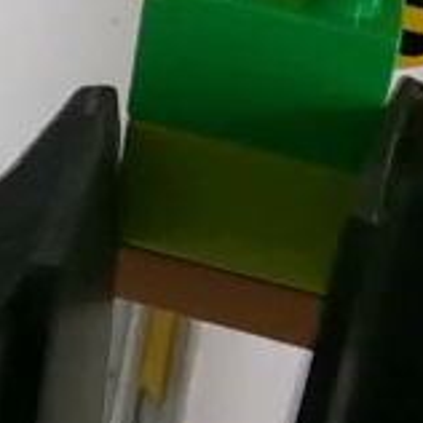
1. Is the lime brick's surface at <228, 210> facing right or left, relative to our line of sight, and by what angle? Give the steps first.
Normal (right, down, forward): [-0.16, 0.33, -0.93]
Result: left by 9 deg
